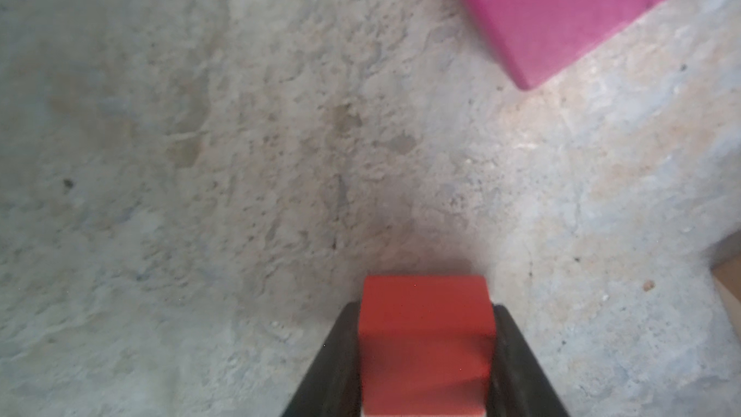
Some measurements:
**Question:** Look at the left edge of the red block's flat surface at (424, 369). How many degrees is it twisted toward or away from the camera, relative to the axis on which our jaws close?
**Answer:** 0°.

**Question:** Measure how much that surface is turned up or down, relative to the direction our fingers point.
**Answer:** Up by 5°.

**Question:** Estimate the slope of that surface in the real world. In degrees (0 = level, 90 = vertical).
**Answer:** 3°.

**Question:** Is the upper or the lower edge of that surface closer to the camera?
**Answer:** Upper.

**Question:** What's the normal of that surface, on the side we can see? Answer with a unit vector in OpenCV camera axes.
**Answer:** (-0.09, 0.58, -0.81)

